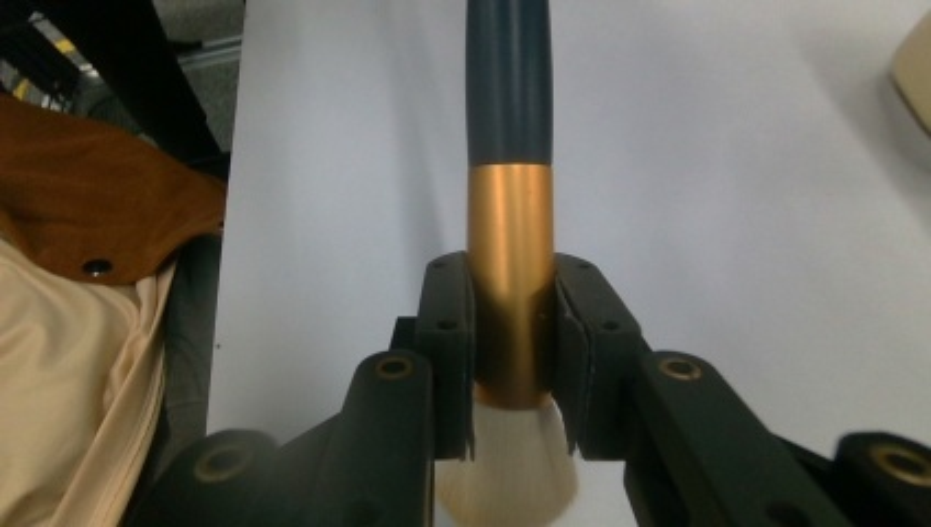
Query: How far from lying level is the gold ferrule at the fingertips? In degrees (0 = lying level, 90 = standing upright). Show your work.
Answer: Ends: upper (510, 164); lower (516, 407)
Axis, lower to upper (right, down, forward): x=-0.04, y=-0.99, z=-0.14
Up: x=-0.09, y=-0.41, z=-0.91
Result: 32 degrees
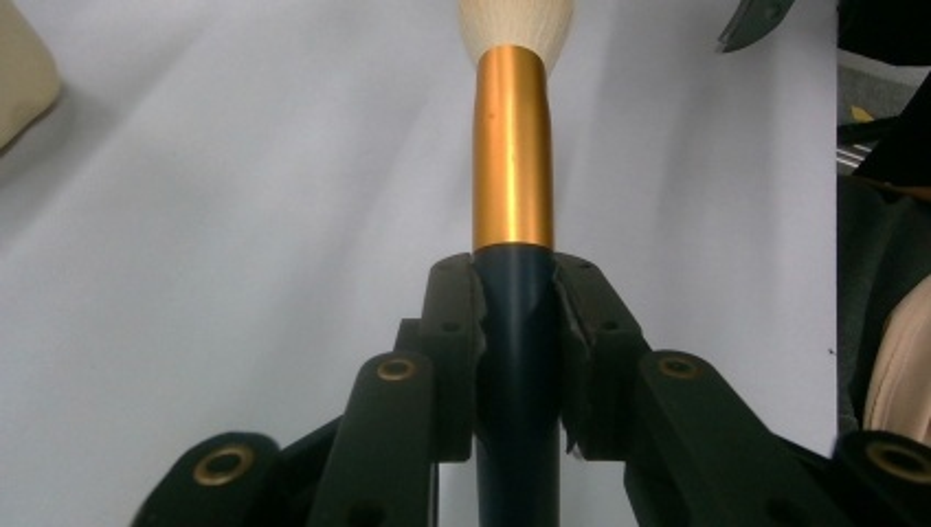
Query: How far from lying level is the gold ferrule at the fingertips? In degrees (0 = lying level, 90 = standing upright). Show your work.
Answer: Ends: upper (515, 46); lower (513, 247)
Axis, lower to upper (right, down, forward): x=0.03, y=-0.97, z=0.22
Up: x=0.12, y=-0.45, z=-0.89
Result: 14 degrees
